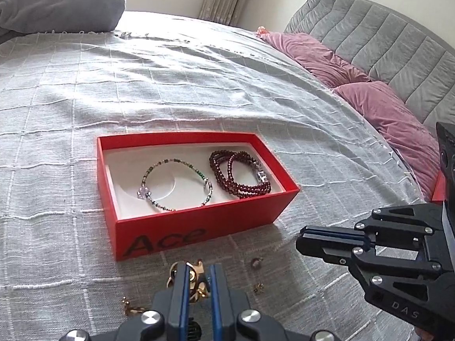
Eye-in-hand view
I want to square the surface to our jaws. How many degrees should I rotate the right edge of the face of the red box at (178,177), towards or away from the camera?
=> Turn it 18° towards the camera.
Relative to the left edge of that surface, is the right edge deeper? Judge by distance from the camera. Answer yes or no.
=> Yes.
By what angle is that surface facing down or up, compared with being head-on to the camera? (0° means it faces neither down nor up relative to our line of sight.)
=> 39° up.
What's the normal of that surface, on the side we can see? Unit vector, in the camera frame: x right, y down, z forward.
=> x=0.41, y=-0.62, z=-0.67
